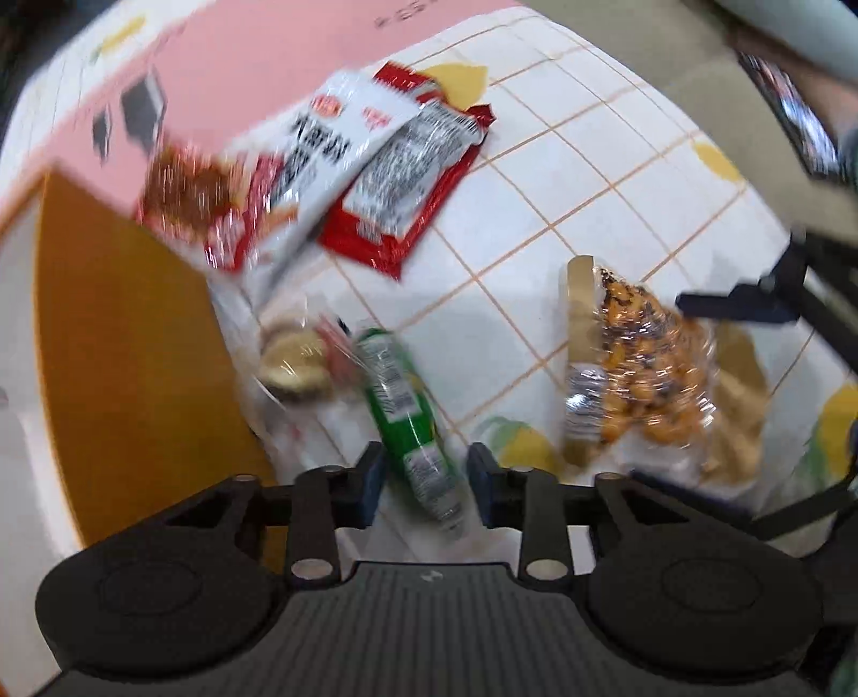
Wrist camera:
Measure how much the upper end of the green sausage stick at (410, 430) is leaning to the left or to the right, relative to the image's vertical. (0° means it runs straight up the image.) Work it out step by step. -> Ends: upper (371, 328); lower (451, 530)
Result: 22 degrees to the left
